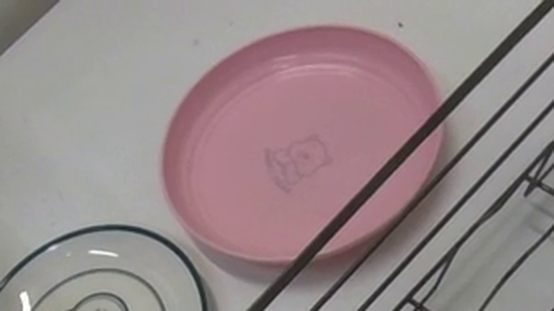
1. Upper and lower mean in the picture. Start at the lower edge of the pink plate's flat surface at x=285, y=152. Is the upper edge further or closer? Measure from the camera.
Further
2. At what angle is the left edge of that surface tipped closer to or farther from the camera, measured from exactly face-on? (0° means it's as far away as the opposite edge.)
Farther from the camera by 17°
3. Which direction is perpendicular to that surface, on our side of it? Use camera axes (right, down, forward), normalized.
[-0.23, -0.62, -0.75]
